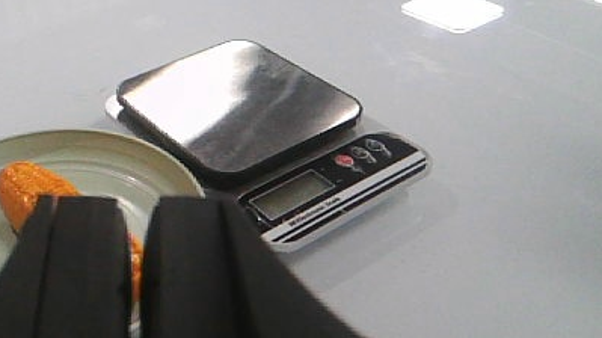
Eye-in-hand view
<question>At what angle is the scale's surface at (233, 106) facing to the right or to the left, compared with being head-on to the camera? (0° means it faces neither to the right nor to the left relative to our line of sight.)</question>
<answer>3 degrees right.</answer>
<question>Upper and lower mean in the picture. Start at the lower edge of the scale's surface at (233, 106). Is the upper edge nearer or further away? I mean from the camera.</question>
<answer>Further away.</answer>
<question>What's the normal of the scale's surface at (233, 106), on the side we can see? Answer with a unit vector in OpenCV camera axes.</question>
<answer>(0.09, -0.78, -0.62)</answer>
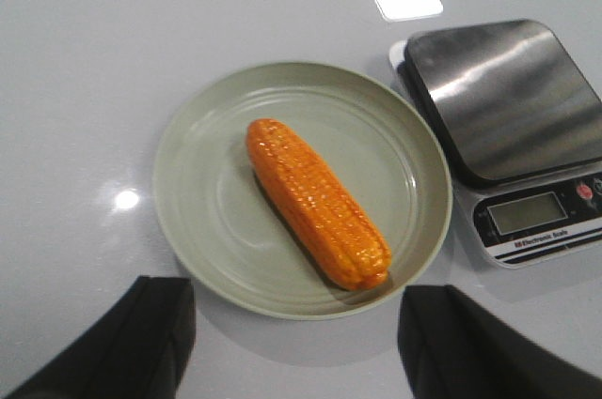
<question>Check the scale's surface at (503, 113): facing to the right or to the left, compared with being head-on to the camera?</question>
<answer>Right.</answer>
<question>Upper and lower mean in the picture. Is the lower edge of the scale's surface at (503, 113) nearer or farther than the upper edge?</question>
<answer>Nearer.</answer>
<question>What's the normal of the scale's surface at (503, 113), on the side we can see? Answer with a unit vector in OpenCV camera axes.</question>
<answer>(0.12, -0.46, -0.88)</answer>
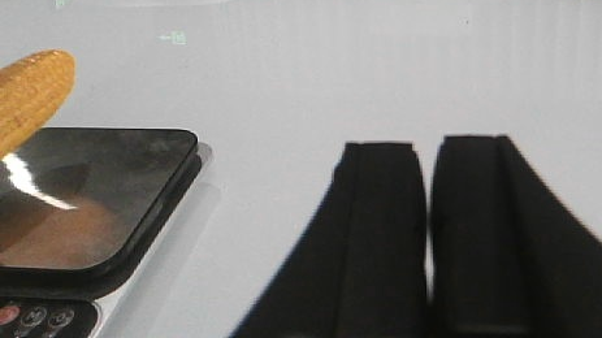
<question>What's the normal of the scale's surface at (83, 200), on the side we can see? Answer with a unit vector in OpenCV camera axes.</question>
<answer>(-0.10, -0.82, -0.56)</answer>
